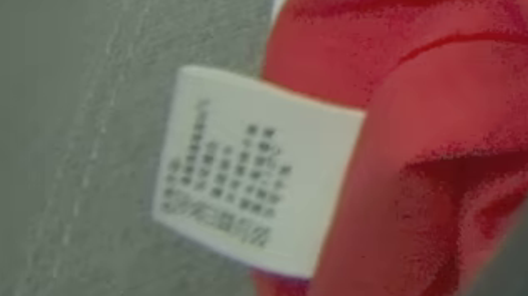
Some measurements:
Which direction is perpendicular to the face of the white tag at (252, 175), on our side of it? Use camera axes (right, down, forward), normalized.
(-0.68, 0.14, -0.72)
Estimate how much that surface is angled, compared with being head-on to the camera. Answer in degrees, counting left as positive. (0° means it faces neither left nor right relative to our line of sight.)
44
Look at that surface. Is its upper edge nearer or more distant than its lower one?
Nearer.
